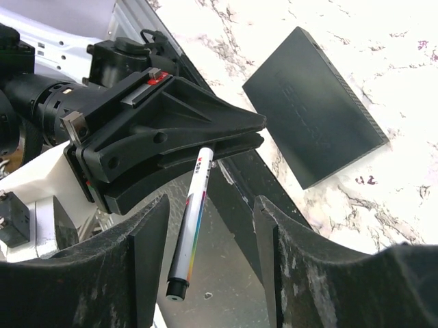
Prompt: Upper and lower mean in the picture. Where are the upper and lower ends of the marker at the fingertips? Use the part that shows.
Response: (206,147) and (175,301)

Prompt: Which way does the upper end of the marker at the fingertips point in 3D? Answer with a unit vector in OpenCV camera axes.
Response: x=0.09, y=-0.65, z=0.75

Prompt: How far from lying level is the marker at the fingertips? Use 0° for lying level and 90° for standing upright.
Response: 41 degrees

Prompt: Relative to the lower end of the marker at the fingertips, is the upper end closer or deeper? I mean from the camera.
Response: deeper

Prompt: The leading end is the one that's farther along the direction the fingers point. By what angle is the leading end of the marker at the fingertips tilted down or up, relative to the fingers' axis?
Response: 8 degrees down

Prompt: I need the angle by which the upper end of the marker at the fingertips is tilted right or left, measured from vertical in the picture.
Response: 11 degrees right

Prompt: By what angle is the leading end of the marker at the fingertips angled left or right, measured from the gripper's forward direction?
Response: 5 degrees right

